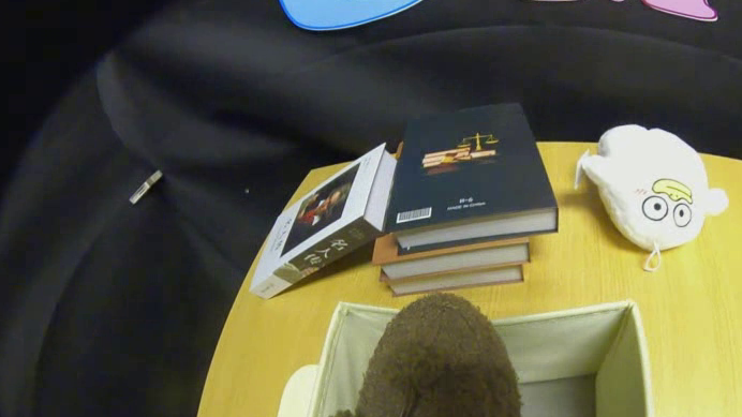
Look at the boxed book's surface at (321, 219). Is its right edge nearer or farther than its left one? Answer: Nearer
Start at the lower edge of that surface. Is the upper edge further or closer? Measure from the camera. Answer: Further
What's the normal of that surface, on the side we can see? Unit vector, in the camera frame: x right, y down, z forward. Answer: x=-0.68, y=-0.59, z=-0.43
